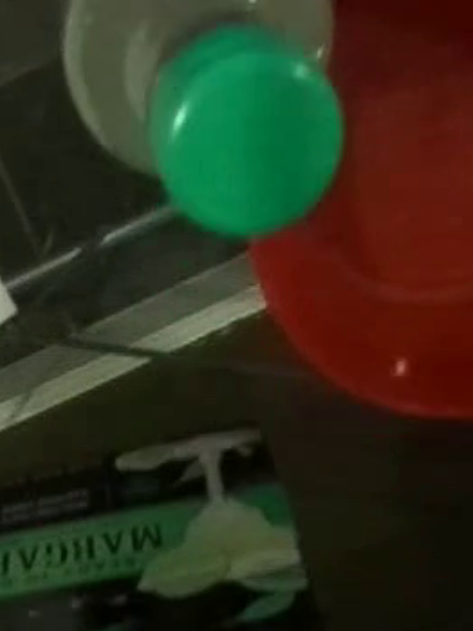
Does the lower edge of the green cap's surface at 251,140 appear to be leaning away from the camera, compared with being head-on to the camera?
yep
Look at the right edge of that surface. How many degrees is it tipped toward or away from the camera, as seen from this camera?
7° away
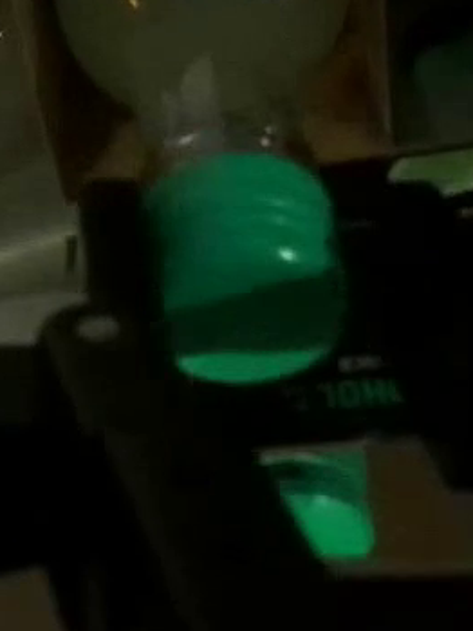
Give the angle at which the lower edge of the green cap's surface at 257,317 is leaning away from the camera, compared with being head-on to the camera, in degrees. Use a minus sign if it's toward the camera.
27
